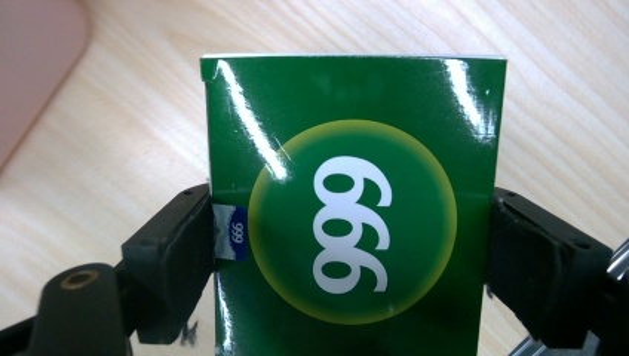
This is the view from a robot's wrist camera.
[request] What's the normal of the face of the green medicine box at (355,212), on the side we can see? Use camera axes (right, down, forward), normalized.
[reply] [-0.05, 0.15, -0.99]
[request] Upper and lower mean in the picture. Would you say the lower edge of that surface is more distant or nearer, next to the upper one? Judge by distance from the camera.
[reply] more distant
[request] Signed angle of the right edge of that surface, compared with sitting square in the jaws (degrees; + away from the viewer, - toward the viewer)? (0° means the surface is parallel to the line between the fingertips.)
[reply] -3
